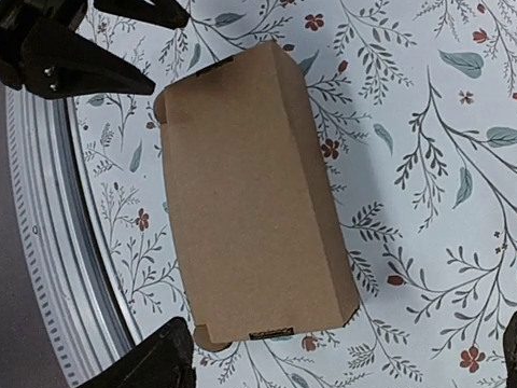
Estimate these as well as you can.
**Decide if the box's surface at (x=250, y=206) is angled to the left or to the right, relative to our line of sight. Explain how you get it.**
Normal (right, down, forward): (-0.44, -0.06, -0.90)
Result: Left

